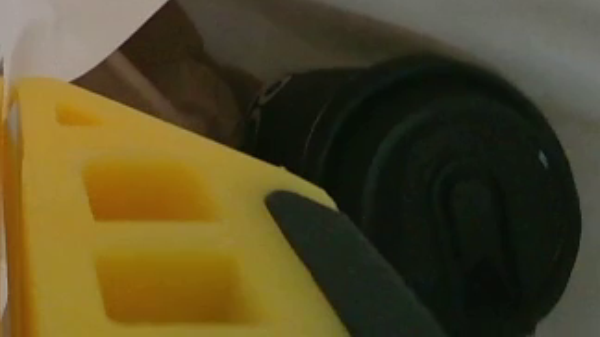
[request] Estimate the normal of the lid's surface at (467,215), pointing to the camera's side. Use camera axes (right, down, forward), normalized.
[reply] x=0.44, y=0.21, z=-0.87
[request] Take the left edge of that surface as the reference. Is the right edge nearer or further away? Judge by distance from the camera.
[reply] further away
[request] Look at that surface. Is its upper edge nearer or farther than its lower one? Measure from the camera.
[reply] nearer
